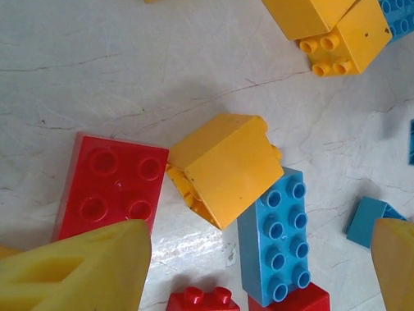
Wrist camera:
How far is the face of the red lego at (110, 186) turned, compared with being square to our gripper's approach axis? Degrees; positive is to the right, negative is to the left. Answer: 36
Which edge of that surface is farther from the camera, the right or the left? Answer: Right.
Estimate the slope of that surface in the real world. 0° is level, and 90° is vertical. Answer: 2 degrees.
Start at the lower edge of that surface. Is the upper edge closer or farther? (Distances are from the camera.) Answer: Closer.
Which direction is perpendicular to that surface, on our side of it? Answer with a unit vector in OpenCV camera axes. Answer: [0.42, 0.12, -0.90]
